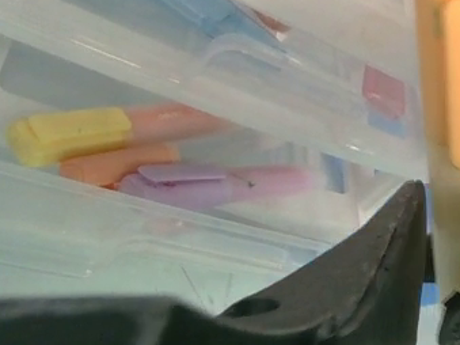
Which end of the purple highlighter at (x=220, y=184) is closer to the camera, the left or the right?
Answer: The left end.
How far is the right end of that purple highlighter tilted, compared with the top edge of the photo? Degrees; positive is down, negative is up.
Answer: -2
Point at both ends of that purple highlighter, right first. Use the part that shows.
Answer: (x=311, y=180) and (x=118, y=188)
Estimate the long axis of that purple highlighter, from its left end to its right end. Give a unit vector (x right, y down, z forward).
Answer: [0.77, -0.01, 0.63]
